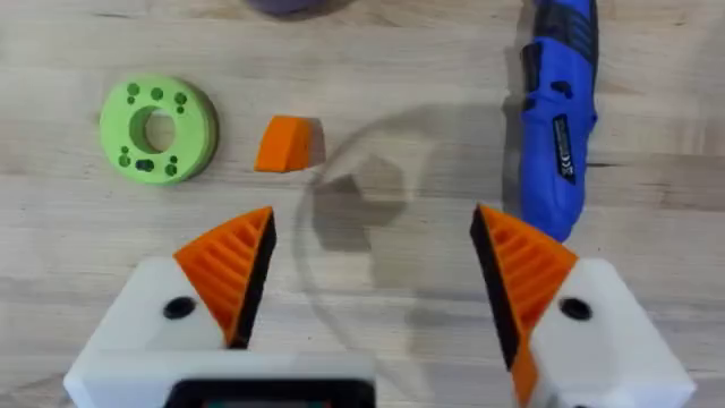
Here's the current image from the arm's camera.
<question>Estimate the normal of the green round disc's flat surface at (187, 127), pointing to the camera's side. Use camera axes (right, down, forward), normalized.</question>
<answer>(-0.04, 0.12, -0.99)</answer>
